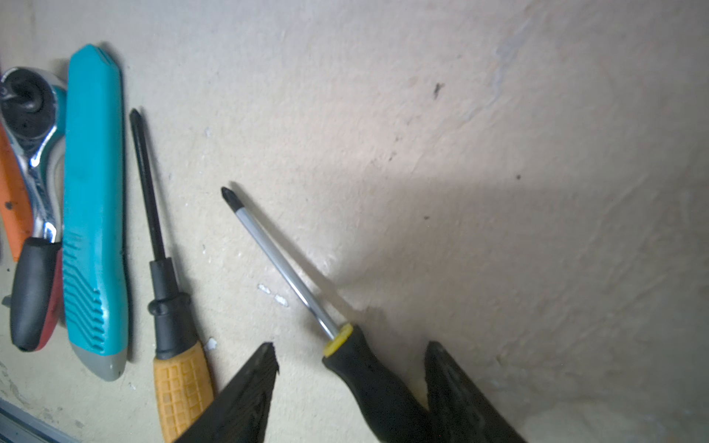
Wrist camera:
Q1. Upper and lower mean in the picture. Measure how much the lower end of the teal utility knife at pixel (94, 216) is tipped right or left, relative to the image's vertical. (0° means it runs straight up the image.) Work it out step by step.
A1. Ends: lower (94, 386); upper (94, 46)
Result: 0 deg

